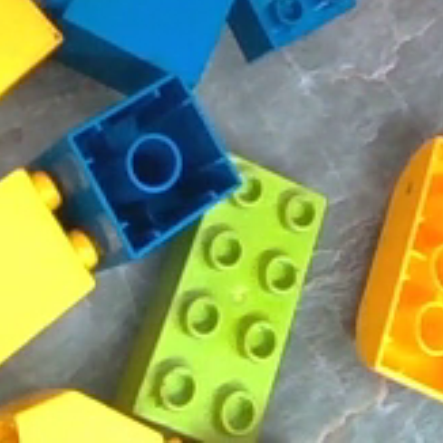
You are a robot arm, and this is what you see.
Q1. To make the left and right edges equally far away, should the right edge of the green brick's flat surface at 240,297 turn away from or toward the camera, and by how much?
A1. Turn it 22 degrees toward the camera.

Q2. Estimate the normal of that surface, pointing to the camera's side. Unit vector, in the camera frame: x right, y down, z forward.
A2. [0.36, -0.12, -0.92]

